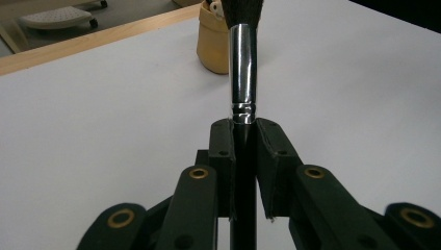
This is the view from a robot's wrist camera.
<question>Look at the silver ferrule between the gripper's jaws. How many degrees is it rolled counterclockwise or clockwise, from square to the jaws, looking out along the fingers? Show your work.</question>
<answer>Ends: upper <242, 24>; lower <243, 123>
Axis, lower to upper (right, down, forward): [-0.01, -1.00, 0.01]
Fingers: [0.00, -0.30, 0.95]
Result: 0°.</answer>
